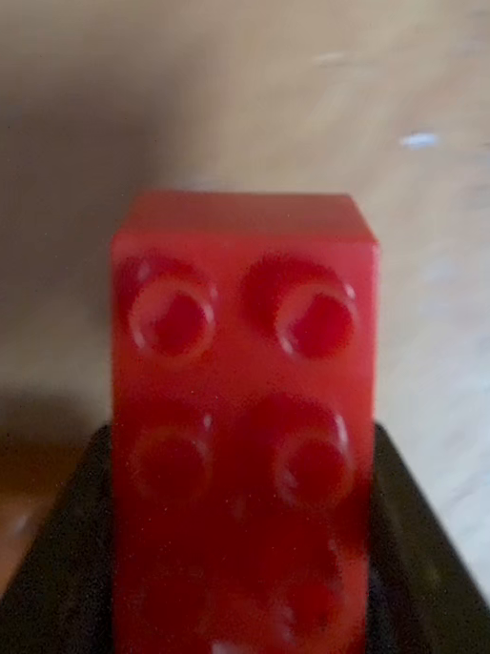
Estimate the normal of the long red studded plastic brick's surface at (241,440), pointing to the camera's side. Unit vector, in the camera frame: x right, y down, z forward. (-0.04, 0.33, -0.94)
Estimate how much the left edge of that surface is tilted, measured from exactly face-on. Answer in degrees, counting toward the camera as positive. -3
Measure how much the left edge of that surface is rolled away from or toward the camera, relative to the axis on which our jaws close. 4 degrees away
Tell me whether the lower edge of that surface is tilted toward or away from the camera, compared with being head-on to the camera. away
